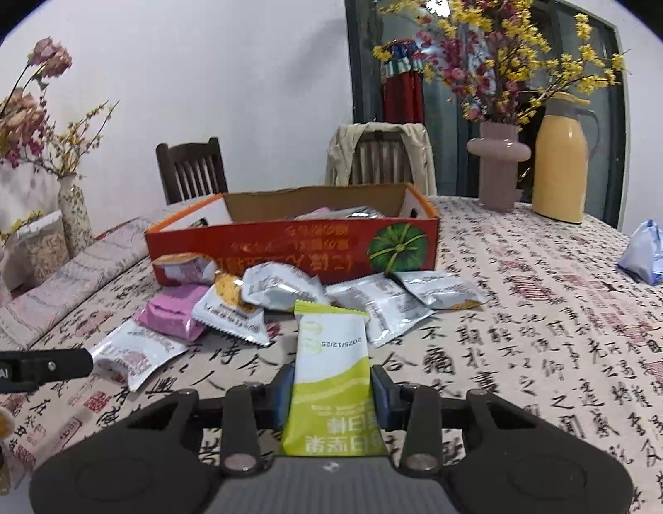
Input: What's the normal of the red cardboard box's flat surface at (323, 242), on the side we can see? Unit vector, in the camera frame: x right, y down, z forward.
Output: (-0.10, 0.40, -0.91)
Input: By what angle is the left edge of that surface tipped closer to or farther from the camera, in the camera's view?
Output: 8° farther
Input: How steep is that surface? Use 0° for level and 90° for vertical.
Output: 88°
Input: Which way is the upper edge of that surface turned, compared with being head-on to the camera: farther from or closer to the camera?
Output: Closer
